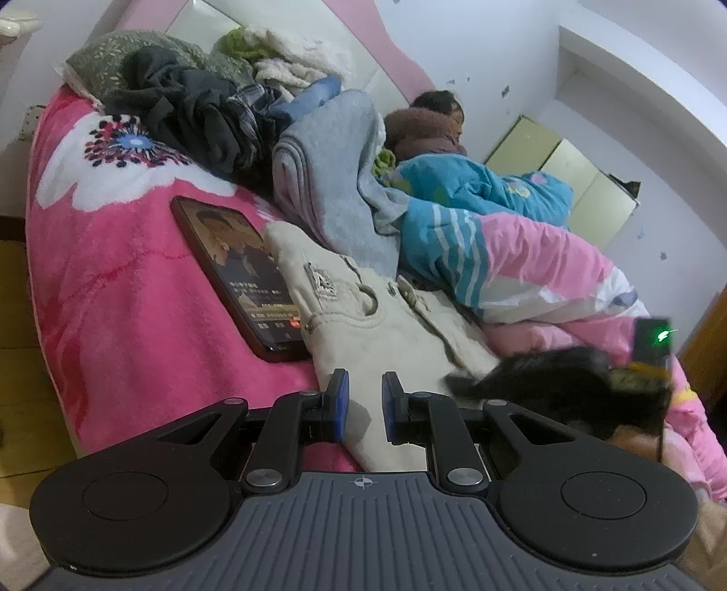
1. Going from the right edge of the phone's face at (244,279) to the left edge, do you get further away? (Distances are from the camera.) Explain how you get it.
Normal (right, down, forward): x=0.59, y=-0.74, z=-0.32
Result: No
